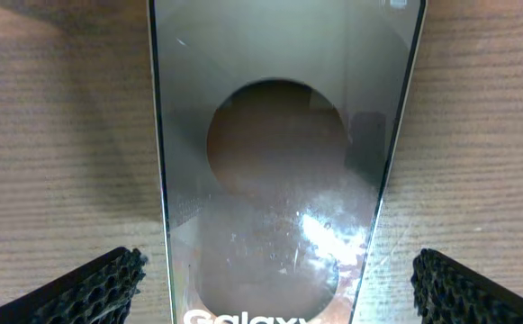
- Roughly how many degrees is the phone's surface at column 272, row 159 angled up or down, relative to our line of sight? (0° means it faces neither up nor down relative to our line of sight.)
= Down by 18 degrees
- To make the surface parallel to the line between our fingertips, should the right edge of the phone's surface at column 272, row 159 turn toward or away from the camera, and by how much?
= Turn it toward the camera by 3 degrees
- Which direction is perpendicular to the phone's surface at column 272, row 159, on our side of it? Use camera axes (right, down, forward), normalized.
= [0.00, 0.31, -0.95]
